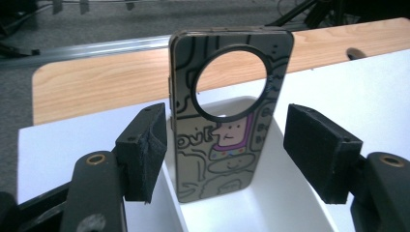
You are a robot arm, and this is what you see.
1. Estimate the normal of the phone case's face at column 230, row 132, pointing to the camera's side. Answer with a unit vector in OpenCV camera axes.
[0.27, 0.59, -0.76]
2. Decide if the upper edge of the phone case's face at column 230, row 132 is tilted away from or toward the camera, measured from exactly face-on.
Toward.
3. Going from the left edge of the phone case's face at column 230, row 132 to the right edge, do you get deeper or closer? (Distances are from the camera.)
Deeper.
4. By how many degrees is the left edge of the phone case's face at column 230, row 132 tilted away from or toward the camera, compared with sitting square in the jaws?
16° toward.
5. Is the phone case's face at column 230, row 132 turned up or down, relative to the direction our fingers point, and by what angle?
19° down.
